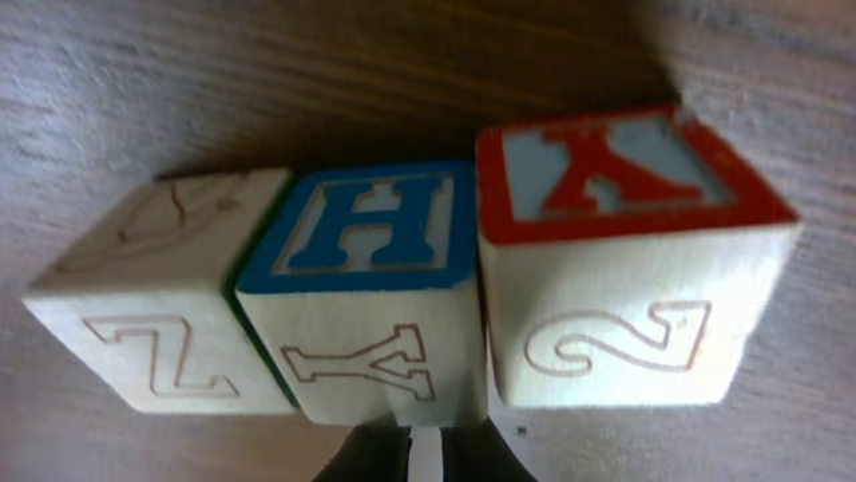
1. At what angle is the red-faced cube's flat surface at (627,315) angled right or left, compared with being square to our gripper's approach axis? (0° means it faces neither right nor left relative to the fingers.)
Left by 5 degrees.
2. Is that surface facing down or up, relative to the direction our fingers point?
Down.
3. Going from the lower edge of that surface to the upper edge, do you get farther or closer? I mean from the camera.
Closer.
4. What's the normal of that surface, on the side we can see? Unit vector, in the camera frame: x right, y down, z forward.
x=-0.08, y=0.60, z=-0.80
